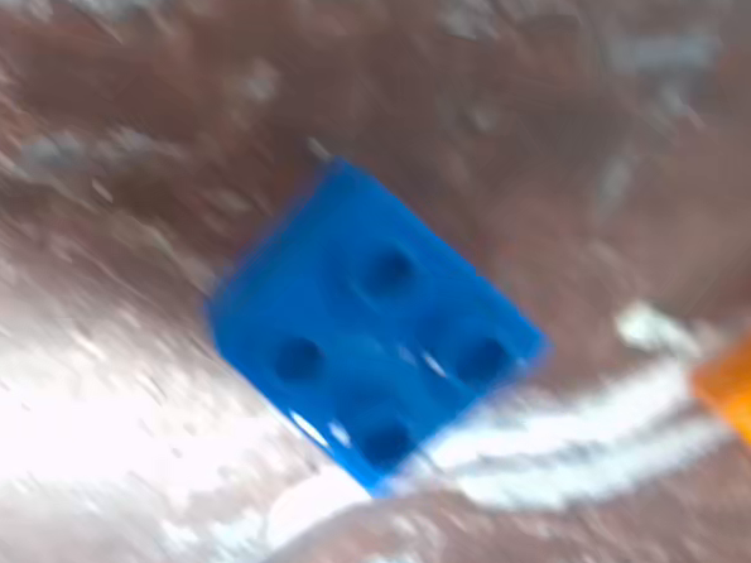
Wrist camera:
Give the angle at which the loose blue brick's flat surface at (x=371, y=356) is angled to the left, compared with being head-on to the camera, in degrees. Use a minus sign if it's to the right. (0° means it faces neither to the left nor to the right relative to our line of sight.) -11
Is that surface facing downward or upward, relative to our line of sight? down
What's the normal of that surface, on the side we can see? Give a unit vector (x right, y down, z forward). [0.19, 0.17, -0.97]
